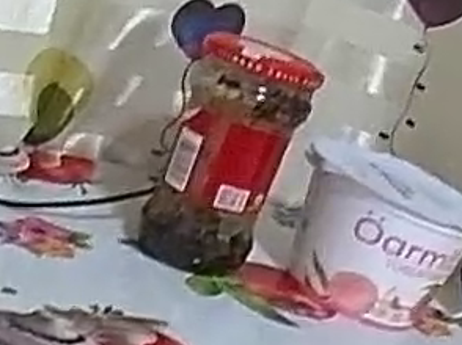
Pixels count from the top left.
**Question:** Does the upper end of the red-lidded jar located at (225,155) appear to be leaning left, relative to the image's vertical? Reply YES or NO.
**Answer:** NO

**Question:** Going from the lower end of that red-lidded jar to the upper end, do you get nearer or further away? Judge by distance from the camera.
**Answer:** Nearer.

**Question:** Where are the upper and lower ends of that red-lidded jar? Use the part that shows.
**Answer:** (269,43) and (182,269)

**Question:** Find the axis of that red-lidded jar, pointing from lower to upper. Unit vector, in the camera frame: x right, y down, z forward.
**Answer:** x=0.33, y=-0.90, z=-0.27

